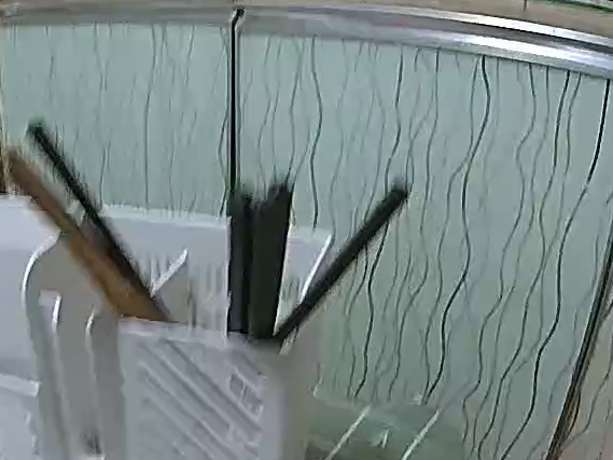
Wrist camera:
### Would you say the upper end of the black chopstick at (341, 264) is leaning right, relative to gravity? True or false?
true

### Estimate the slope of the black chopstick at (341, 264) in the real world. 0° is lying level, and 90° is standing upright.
59°

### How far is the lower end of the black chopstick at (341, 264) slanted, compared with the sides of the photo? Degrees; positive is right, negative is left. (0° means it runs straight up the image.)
-40

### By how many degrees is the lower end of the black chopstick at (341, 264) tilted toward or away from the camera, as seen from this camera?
37° away from the camera

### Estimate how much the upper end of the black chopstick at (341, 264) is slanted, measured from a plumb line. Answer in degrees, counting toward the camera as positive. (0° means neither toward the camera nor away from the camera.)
18

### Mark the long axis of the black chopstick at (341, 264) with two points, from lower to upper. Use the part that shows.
(276, 341) and (405, 185)

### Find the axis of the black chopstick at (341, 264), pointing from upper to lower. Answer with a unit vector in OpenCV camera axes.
(-0.48, 0.65, 0.58)

